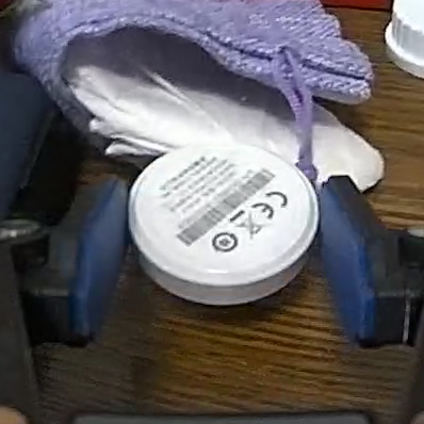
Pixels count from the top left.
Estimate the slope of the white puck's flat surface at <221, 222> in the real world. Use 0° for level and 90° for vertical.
5°
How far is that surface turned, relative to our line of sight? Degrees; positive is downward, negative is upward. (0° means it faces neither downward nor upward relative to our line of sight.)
-40
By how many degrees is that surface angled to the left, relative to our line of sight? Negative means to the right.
2
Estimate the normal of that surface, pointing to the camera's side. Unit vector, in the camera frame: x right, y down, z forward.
x=-0.03, y=-0.66, z=-0.75
